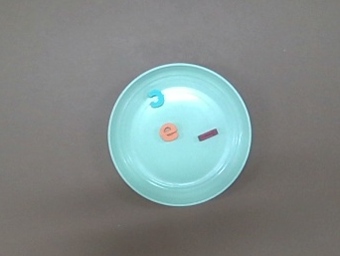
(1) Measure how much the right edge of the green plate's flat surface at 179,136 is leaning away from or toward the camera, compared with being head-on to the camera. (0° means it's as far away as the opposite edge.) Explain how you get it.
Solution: Normal (right, down, forward): x=0.04, y=0.06, z=-1.00
Result: Away by 4 degrees
